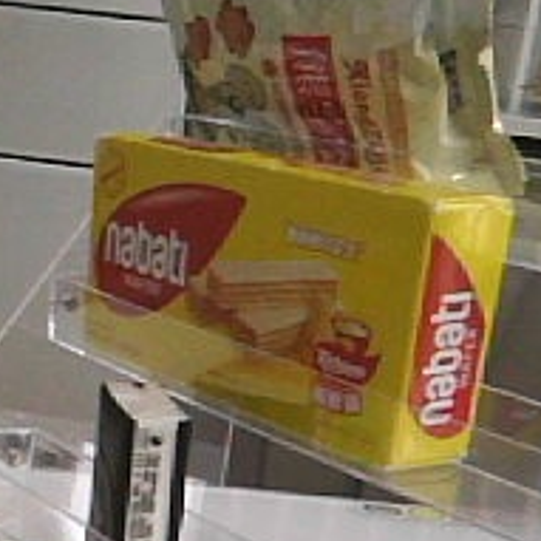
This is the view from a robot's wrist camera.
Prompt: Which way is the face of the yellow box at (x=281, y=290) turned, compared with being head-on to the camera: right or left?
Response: left

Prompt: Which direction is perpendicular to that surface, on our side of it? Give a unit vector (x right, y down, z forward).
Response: (-0.76, 0.02, -0.65)

